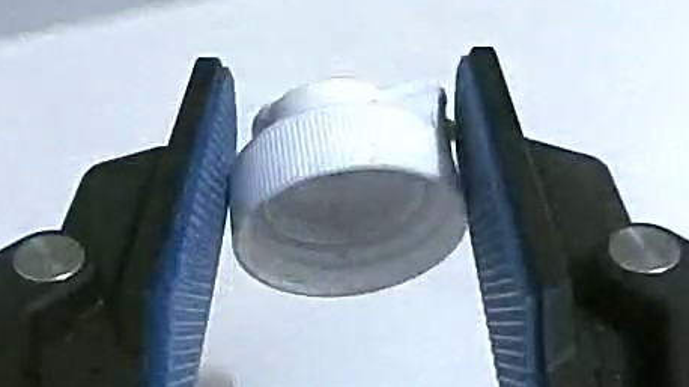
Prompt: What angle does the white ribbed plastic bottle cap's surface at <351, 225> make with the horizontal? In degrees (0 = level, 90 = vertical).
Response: 77 degrees

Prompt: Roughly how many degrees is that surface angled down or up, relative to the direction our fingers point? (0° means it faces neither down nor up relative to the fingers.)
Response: down by 15 degrees

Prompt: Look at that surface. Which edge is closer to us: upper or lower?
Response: upper

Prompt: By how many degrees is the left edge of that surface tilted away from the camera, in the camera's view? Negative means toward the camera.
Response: -4

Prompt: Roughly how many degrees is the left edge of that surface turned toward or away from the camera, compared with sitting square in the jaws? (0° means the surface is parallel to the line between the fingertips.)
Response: toward by 1 degree

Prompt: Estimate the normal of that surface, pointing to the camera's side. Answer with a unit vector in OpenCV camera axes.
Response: [0.04, 0.79, -0.62]

